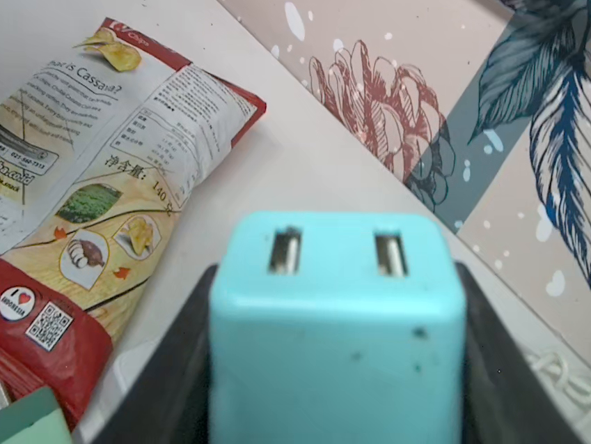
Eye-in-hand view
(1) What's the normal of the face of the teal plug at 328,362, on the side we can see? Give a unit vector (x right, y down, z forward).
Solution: (-0.07, 0.42, -0.91)
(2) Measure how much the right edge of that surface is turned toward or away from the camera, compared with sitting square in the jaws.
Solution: 0 degrees
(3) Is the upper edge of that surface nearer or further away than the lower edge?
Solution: nearer
